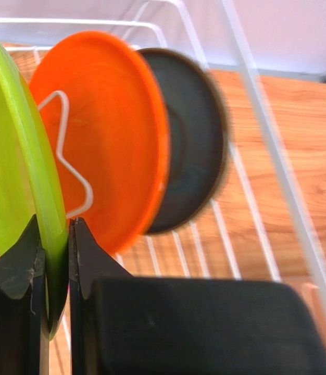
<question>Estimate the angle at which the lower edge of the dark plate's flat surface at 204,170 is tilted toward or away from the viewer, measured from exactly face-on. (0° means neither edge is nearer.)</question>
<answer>3° toward.</answer>
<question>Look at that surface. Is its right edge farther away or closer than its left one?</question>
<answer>Closer.</answer>
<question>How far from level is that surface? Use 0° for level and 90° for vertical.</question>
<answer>60°.</answer>
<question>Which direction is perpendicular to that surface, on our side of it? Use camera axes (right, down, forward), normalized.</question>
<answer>[-0.39, 0.00, -0.92]</answer>
